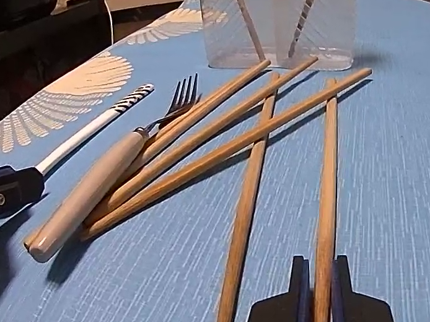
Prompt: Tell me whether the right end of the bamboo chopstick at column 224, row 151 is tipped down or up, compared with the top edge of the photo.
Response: up

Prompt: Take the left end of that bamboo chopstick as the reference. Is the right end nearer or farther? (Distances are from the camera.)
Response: farther

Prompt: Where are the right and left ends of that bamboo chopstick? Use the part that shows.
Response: column 371, row 70 and column 83, row 239

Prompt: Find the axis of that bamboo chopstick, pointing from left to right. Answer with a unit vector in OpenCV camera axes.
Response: [0.75, -0.44, 0.50]

